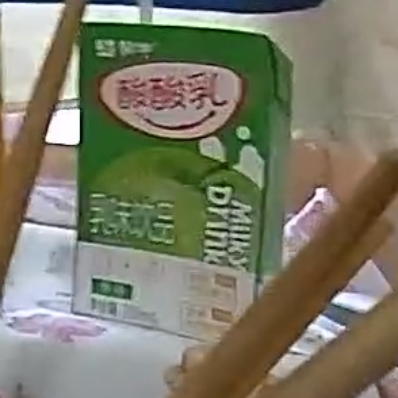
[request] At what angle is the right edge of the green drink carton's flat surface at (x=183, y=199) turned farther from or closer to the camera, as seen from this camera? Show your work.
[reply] Normal (right, down, forward): x=-0.28, y=-0.05, z=-0.96
Result: closer by 17 degrees
